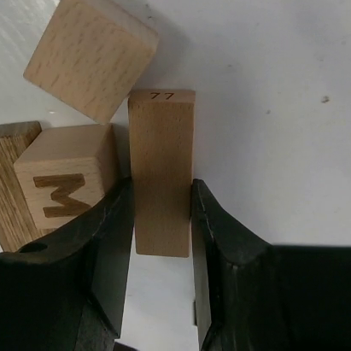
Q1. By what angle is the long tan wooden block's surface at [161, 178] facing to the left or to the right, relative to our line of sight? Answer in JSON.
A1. {"direction": "left", "degrees": 5}

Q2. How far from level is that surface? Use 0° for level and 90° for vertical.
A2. 0 deg

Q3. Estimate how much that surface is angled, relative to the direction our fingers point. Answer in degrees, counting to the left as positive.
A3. 1

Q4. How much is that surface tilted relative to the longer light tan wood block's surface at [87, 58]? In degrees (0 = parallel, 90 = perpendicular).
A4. 4 deg

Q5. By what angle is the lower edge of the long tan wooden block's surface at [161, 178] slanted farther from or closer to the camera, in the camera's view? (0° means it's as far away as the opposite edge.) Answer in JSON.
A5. {"direction": "farther", "degrees": 33}

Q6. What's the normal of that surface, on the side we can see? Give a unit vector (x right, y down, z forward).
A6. (-0.03, 0.53, -0.85)

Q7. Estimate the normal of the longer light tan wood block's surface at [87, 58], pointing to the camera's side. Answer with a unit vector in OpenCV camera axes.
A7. (0.03, 0.50, -0.87)

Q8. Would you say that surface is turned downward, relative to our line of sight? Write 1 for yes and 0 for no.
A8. 1

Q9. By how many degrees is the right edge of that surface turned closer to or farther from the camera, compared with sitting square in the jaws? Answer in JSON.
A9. {"direction": "farther", "degrees": 2}

